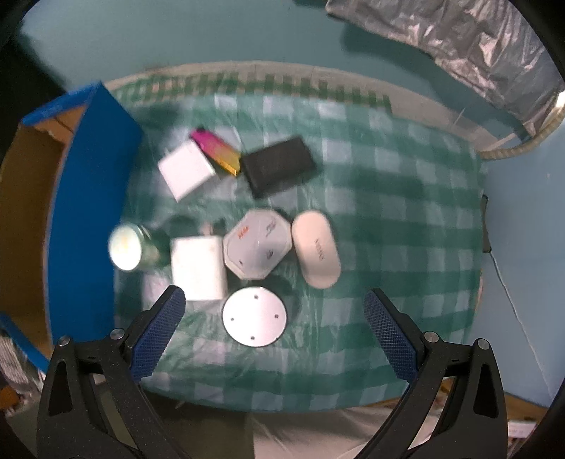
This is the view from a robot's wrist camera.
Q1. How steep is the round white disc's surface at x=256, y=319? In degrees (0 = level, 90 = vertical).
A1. 2°

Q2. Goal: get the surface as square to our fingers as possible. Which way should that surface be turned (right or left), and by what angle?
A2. turn it left by 3°

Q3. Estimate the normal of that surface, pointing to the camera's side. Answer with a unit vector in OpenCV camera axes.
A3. x=0.09, y=-0.13, z=-0.99

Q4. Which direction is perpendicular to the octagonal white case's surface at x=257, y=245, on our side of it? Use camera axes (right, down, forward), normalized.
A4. x=0.06, y=-0.14, z=-0.99

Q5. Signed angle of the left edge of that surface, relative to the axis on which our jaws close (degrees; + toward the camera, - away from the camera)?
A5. 1

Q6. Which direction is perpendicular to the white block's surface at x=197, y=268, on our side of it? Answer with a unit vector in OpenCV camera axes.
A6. x=0.07, y=-0.11, z=-0.99

